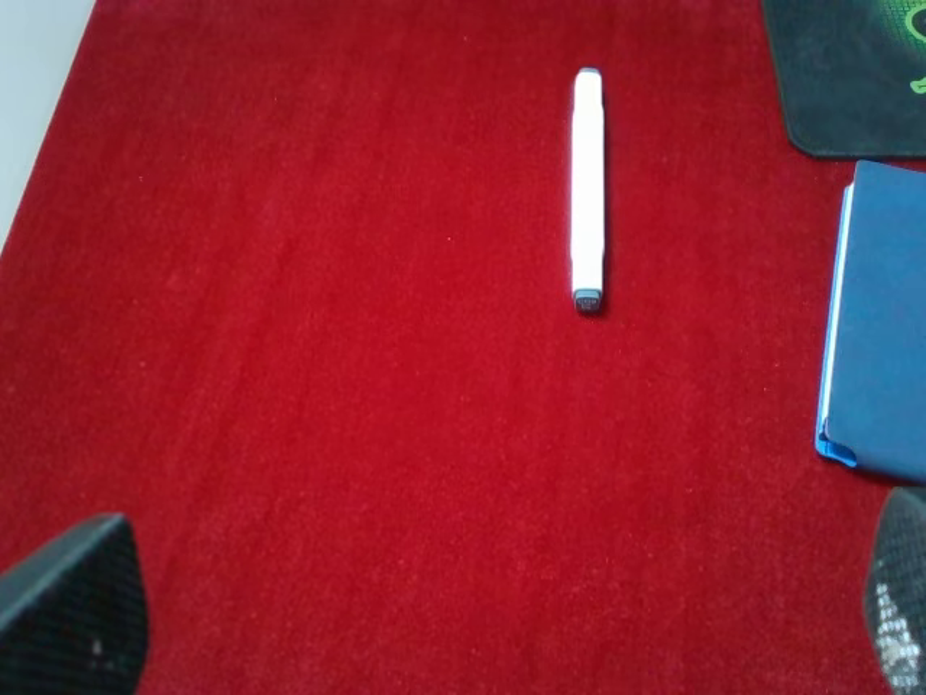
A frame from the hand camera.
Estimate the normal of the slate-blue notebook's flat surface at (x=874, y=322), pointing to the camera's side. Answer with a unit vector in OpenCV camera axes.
(-0.06, -0.45, -0.89)
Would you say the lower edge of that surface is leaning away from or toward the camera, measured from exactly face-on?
Toward the camera.
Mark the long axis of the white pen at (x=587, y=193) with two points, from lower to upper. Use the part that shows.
(x=587, y=312) and (x=587, y=68)
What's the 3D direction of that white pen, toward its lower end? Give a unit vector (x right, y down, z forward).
(-0.06, 0.90, -0.43)
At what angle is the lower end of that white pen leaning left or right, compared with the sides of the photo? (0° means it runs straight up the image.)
0 degrees.
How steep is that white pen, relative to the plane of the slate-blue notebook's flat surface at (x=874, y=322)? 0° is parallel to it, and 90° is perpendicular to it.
1 degree.
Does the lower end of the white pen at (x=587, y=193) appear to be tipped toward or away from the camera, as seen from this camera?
Toward the camera.
